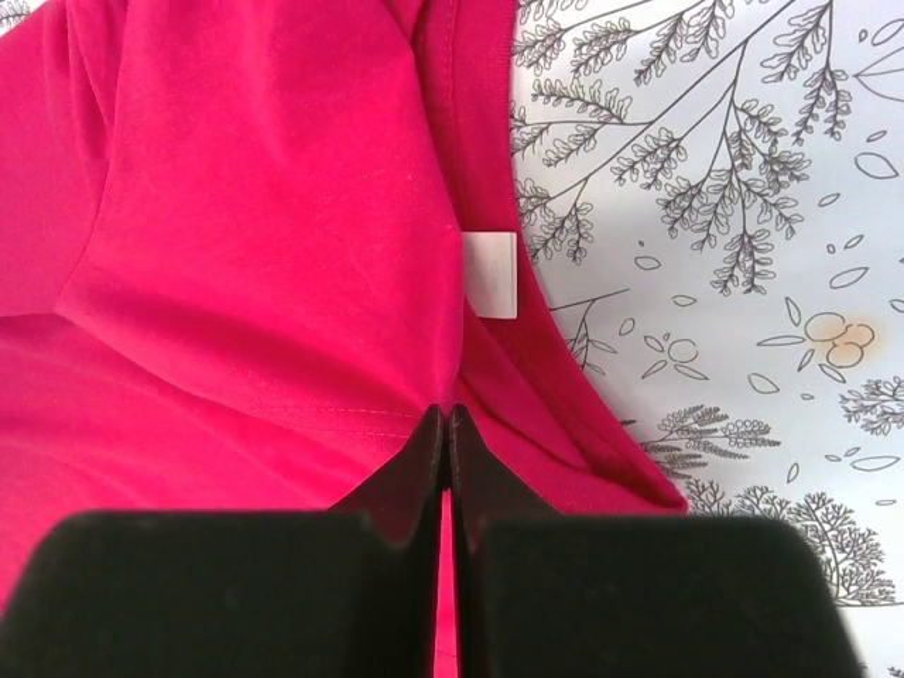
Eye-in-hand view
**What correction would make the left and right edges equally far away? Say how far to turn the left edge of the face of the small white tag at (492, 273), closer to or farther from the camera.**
turn it closer to the camera by 12 deg

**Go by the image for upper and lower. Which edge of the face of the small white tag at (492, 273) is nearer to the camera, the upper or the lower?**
upper

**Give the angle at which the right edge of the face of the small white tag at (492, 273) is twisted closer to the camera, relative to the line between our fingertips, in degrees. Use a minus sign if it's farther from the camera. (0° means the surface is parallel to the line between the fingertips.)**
15

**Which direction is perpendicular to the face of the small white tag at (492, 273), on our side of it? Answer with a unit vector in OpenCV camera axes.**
x=-0.27, y=0.32, z=-0.91

